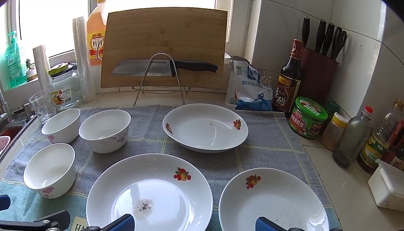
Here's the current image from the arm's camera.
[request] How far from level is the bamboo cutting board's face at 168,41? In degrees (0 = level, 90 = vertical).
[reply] 66 degrees
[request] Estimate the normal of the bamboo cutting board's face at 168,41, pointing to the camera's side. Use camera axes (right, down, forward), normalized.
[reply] [0.06, 0.11, -0.99]
